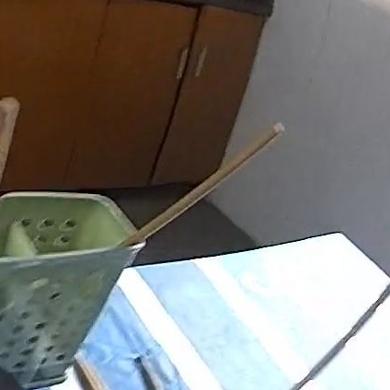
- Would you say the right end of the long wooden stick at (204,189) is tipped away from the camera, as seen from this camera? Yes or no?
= No.
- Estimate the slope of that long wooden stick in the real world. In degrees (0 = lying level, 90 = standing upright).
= 59 degrees.
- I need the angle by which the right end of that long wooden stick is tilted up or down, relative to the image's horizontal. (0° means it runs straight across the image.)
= Up by 38 degrees.
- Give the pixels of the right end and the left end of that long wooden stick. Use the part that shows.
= (282,124) and (122,248)
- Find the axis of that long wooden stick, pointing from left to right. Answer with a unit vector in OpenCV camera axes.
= x=0.79, y=-0.55, z=-0.26
